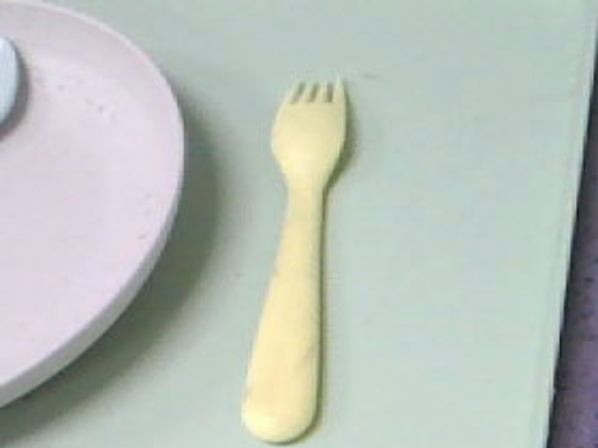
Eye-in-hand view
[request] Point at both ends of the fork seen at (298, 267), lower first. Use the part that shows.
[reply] (278, 443) and (319, 78)
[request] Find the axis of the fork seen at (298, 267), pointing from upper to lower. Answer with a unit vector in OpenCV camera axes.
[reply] [-0.10, 0.72, -0.69]
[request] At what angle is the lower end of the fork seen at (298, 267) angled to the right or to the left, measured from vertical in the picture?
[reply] 6° left
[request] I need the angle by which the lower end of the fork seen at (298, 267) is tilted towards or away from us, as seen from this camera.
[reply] 42° towards
